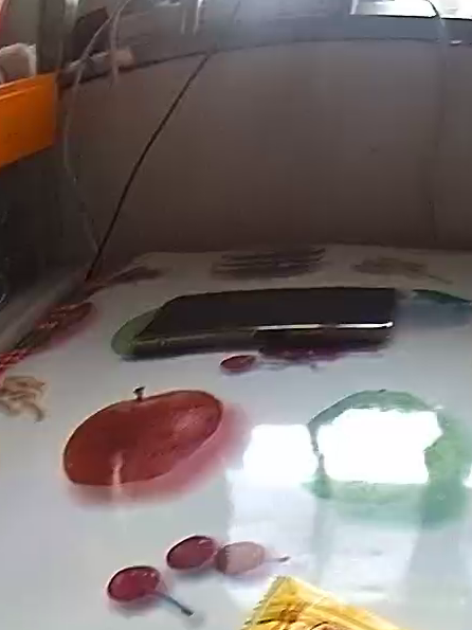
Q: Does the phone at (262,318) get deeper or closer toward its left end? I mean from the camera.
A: deeper
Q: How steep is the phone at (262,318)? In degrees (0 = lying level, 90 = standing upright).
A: 1°
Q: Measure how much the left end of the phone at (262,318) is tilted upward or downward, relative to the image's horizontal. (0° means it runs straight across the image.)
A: down by 4°
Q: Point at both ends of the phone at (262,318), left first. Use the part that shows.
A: (130,332) and (395,314)
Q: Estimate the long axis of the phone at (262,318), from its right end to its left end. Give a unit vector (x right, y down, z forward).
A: [-0.97, 0.02, 0.26]
